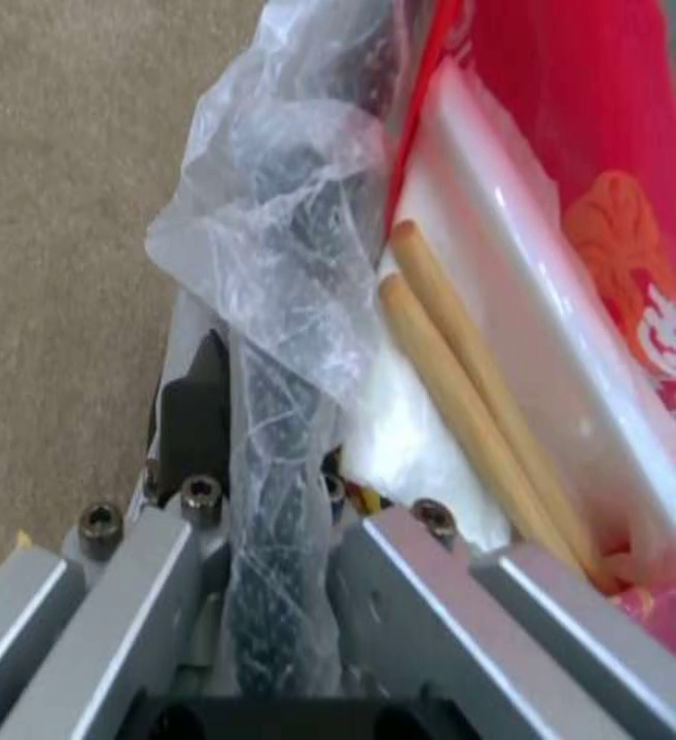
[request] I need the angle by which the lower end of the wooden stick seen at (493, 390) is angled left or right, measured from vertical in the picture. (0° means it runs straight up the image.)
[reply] right by 30 degrees
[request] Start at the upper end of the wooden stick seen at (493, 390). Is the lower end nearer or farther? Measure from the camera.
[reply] farther
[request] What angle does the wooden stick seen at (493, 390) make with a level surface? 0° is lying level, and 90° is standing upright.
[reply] 8 degrees
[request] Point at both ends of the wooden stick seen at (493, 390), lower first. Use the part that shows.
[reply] (608, 590) and (398, 224)
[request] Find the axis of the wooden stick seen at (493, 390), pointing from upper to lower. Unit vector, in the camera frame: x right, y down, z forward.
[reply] [0.59, 0.76, 0.27]
